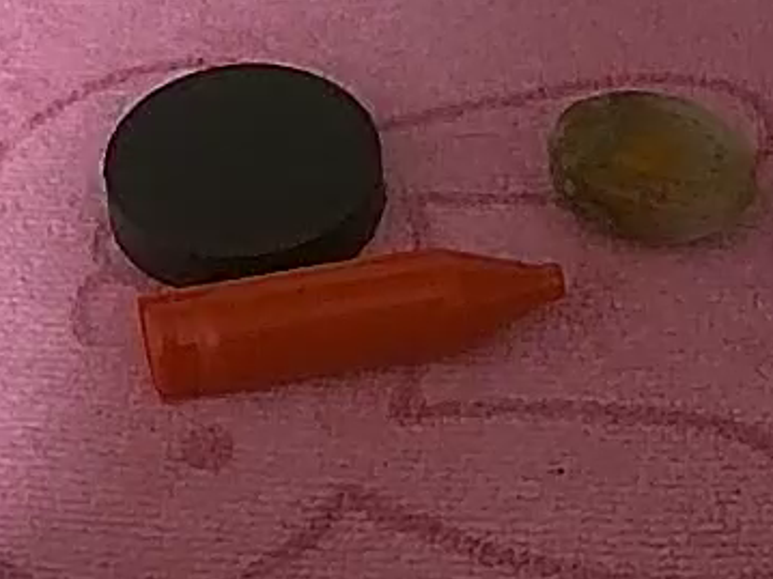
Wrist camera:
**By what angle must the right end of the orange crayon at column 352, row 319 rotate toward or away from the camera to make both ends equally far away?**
turn it toward the camera by 7 deg

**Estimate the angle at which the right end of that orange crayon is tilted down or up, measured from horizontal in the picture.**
up by 10 deg

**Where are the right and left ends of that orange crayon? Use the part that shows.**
column 565, row 281 and column 139, row 355

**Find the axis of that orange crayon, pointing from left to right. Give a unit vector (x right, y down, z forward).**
[0.97, -0.17, 0.15]

